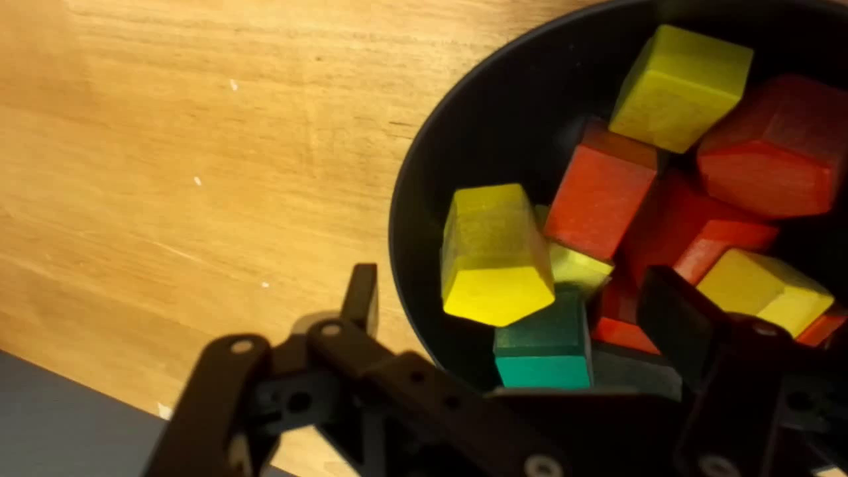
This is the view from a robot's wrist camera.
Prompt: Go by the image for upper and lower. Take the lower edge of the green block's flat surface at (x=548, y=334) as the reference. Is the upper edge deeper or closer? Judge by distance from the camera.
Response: deeper

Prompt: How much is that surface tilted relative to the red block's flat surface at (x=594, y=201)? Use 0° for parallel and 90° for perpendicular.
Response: 76°

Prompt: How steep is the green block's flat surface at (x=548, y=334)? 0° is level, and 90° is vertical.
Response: 74°

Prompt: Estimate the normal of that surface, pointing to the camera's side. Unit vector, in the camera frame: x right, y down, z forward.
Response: (-0.29, -0.71, -0.64)

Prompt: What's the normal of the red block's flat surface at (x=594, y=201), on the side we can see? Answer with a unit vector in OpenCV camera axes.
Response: (-0.37, 0.51, -0.78)

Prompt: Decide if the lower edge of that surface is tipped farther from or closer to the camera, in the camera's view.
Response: farther from the camera

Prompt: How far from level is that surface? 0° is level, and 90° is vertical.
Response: 2°

